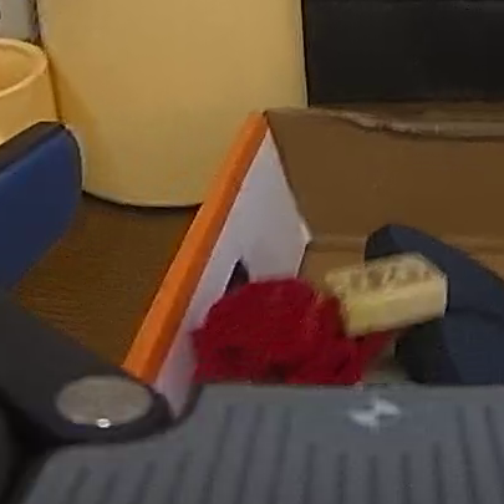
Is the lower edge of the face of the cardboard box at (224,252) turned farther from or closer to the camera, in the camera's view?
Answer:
closer
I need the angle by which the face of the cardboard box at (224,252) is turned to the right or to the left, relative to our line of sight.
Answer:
right by 69 degrees
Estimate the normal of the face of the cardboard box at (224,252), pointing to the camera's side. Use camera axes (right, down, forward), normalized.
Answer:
(0.93, -0.15, -0.32)
